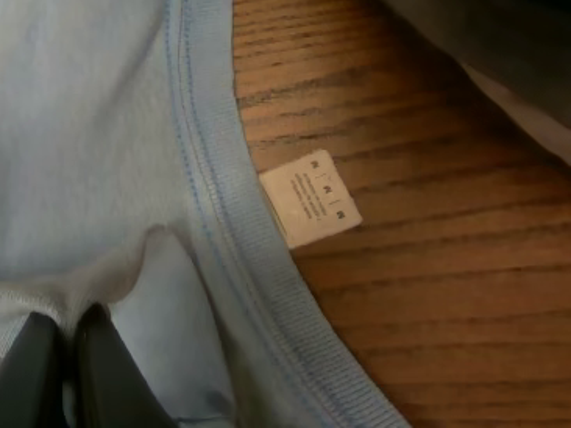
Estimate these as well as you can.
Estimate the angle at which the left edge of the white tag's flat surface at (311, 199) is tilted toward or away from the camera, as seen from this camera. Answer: 6 deg toward
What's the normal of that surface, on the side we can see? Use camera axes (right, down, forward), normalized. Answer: x=0.07, y=0.00, z=-1.00
